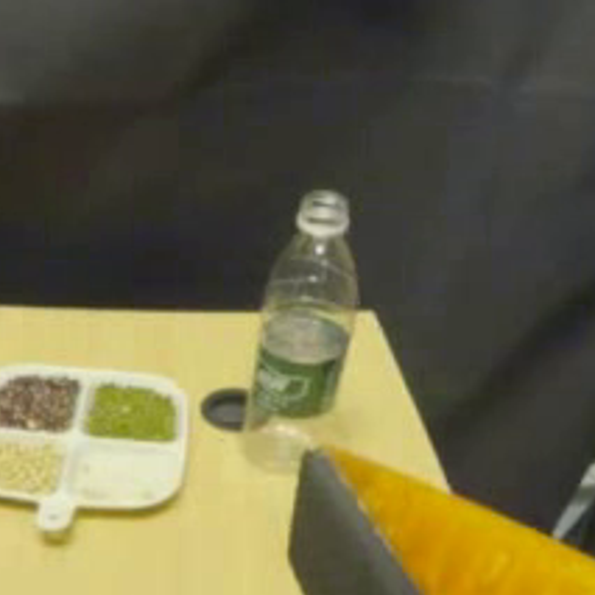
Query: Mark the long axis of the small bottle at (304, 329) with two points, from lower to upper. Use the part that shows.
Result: (277, 466) and (325, 190)
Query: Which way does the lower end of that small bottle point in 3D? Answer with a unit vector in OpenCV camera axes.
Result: x=-0.11, y=0.89, z=0.43
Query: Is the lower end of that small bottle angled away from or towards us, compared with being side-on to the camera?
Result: away from us
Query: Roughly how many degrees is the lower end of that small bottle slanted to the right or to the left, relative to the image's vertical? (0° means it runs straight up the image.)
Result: to the left by 10 degrees
